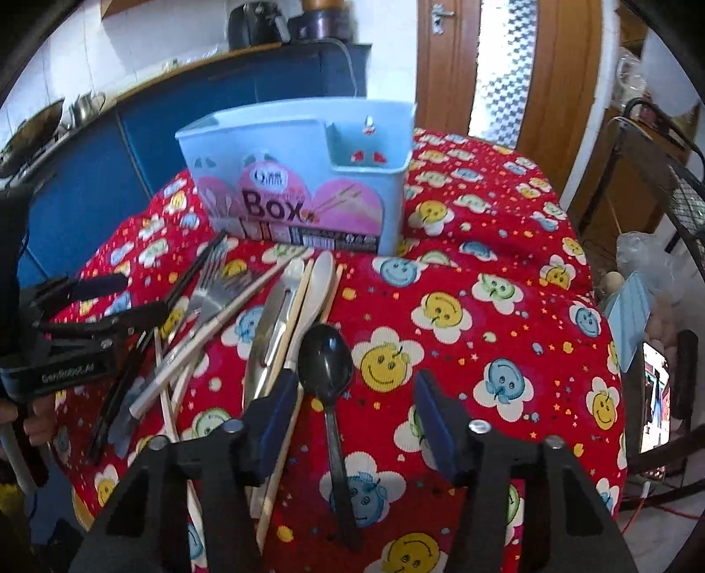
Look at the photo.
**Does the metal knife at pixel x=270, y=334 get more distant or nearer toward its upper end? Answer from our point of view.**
More distant

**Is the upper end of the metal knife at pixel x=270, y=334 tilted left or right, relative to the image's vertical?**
Right

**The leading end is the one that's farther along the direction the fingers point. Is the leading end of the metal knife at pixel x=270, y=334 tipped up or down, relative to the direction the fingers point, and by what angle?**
Up by 39 degrees

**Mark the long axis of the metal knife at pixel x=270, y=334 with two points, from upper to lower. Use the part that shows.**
x=298, y=257 and x=246, y=412

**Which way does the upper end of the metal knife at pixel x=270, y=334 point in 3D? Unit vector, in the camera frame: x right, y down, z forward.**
x=0.14, y=-0.76, z=0.64

